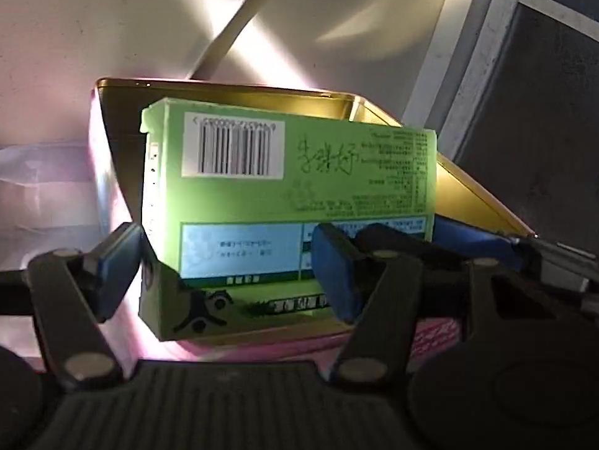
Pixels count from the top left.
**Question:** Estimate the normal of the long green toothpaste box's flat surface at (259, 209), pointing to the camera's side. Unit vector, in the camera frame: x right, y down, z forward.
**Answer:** (0.53, 0.10, -0.84)

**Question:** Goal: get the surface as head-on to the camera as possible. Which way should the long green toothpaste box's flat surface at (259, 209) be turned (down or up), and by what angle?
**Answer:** turn it up by 5°

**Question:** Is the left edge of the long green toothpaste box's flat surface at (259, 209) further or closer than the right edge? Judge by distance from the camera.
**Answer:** closer

